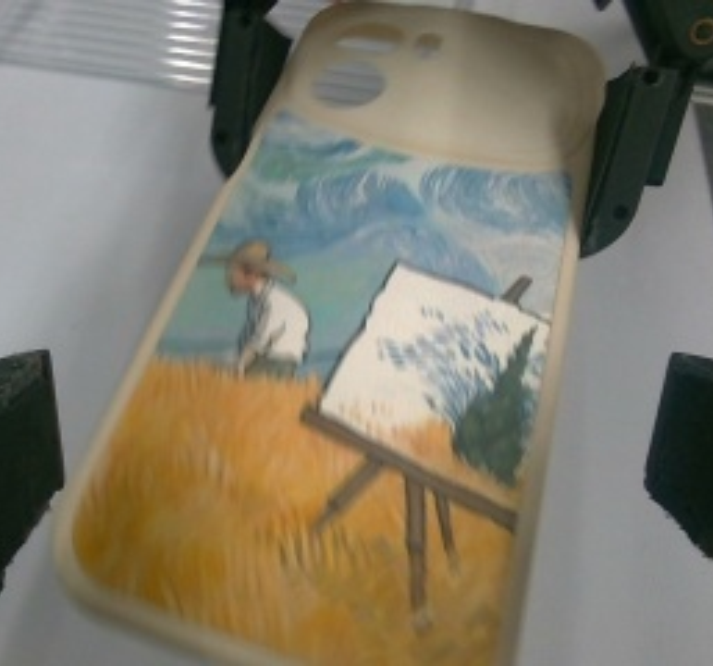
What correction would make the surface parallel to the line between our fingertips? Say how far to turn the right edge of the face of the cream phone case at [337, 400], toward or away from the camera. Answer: 0°.
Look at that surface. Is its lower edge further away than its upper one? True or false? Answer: False.
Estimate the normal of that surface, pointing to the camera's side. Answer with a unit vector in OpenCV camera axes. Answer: [0.09, -0.42, -0.90]
